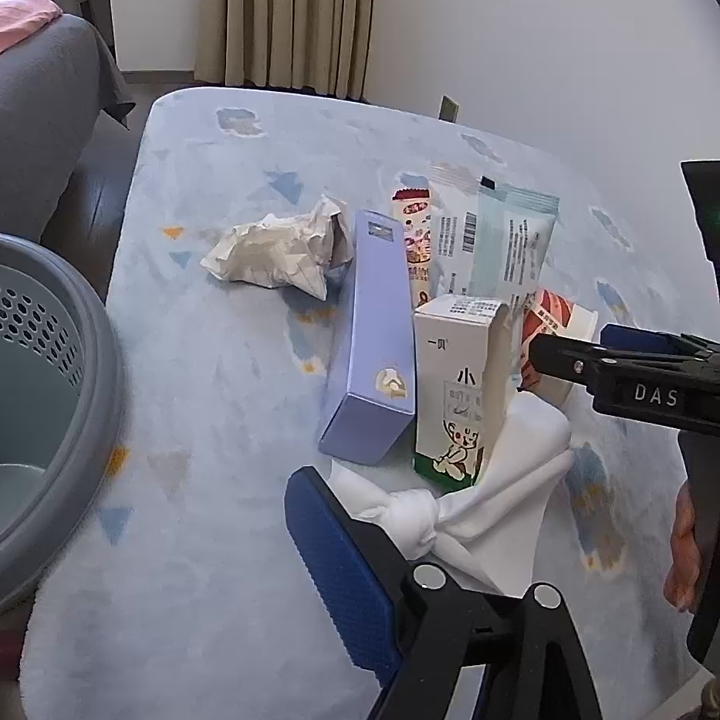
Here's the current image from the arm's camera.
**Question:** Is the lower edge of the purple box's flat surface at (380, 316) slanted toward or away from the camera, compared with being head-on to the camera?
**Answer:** Toward the camera

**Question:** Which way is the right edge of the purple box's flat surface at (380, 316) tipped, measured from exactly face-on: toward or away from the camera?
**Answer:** Away from the camera

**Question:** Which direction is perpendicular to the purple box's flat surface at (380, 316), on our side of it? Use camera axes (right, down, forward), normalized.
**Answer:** (0.32, -0.65, -0.69)

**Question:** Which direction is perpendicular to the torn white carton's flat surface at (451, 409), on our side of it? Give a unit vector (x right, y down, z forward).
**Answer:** (-0.57, 0.39, -0.72)

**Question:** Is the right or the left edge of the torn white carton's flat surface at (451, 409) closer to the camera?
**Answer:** The right edge

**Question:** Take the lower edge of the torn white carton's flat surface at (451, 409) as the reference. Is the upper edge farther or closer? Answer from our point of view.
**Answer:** Closer

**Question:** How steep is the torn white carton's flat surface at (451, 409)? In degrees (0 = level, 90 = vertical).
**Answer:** 86 deg

